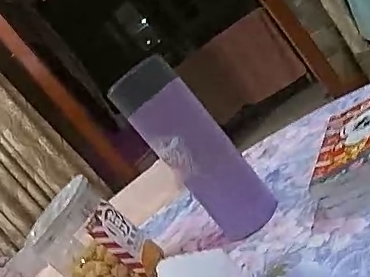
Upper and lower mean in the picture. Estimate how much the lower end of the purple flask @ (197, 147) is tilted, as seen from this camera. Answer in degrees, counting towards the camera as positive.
-8
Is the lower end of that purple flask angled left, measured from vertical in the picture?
No.
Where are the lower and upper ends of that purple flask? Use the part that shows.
(261, 227) and (132, 69)
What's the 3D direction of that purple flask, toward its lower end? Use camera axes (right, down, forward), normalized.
[0.62, 0.78, 0.10]
